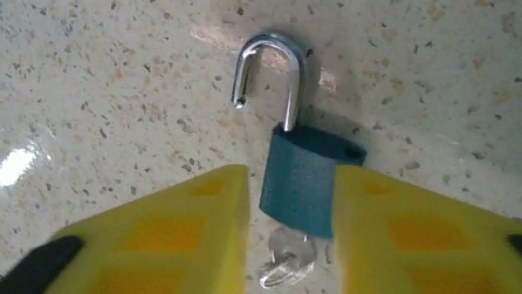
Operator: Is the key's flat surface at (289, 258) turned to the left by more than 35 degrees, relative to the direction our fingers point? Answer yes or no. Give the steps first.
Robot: Normal (right, down, forward): [-0.46, 0.44, -0.77]
Fingers: [0.05, -0.67, 0.74]
Result: no
